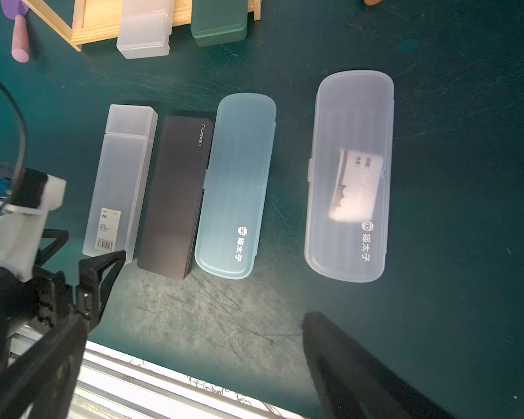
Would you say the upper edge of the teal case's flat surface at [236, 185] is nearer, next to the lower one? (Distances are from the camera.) no
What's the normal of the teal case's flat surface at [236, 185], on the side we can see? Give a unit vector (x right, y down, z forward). [0.00, -0.08, -1.00]
